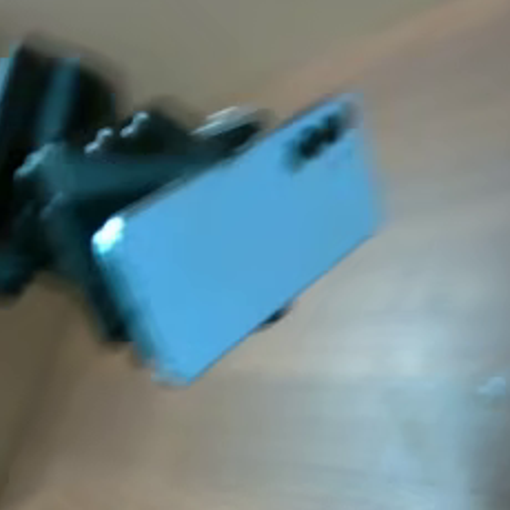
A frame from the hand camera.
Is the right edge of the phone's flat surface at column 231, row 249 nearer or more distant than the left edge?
more distant

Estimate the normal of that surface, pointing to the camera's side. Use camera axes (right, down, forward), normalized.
x=0.65, y=0.08, z=-0.75

